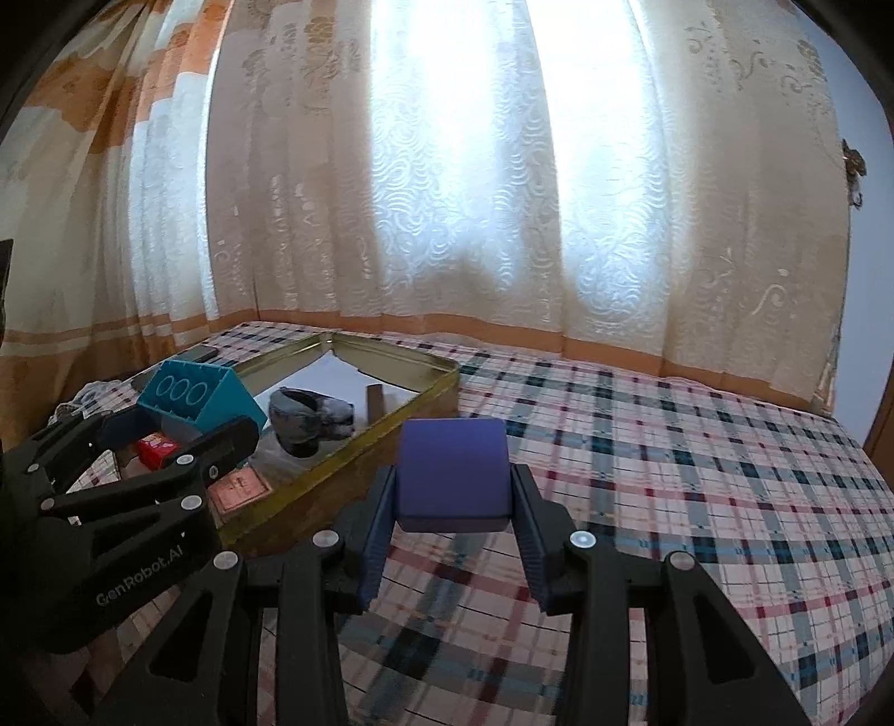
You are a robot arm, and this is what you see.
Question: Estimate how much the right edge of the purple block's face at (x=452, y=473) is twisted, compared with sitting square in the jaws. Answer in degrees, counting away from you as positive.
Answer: -2

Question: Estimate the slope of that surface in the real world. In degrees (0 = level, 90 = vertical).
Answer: 23 degrees

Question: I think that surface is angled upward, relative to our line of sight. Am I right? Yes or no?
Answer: yes

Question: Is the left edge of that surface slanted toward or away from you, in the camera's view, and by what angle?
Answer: away by 2 degrees

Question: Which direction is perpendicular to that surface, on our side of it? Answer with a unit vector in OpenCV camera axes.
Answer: (-0.04, -0.70, -0.72)

